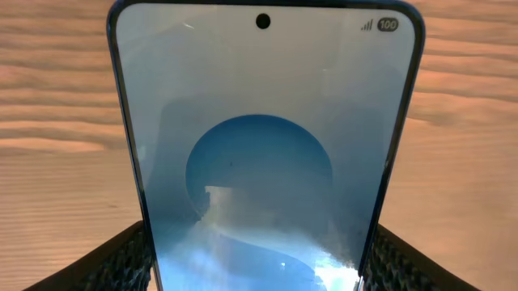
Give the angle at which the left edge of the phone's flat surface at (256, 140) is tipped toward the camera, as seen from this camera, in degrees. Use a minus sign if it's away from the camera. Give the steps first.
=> Normal (right, down, forward): [-0.02, 0.39, -0.92]
Result: -2
